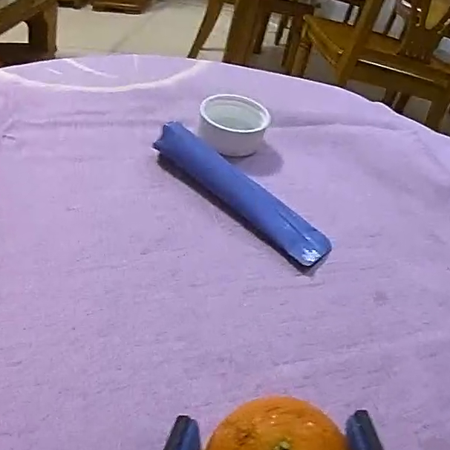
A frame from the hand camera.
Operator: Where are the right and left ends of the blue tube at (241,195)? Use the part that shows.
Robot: (321,261) and (160,131)
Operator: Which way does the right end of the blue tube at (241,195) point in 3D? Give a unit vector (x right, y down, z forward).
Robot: [0.70, 0.60, -0.40]
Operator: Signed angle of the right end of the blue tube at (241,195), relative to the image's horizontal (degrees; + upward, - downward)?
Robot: -39
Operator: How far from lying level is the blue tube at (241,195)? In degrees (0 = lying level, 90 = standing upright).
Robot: 4°
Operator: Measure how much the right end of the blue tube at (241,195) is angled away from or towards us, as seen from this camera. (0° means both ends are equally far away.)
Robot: 25° towards
